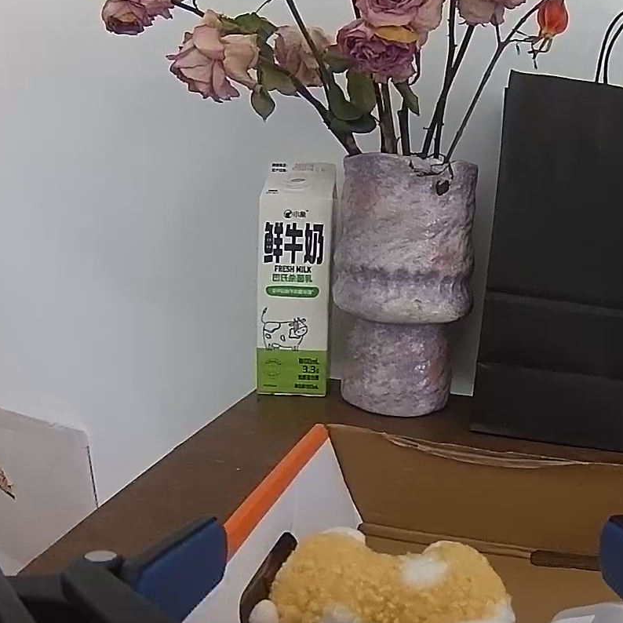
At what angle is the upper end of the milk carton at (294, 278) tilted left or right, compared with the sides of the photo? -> right by 2 deg
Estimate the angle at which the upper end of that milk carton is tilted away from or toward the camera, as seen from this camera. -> toward the camera by 7 deg
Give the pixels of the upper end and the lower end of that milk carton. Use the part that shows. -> (300, 162) and (291, 394)
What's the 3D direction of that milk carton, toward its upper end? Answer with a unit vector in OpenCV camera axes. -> x=0.03, y=-0.98, z=-0.18
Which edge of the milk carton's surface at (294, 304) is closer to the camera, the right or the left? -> the right edge
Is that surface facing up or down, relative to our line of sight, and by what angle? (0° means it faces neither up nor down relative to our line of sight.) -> down by 10 deg
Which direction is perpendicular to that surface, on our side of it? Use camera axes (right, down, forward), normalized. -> x=-0.12, y=0.18, z=-0.98
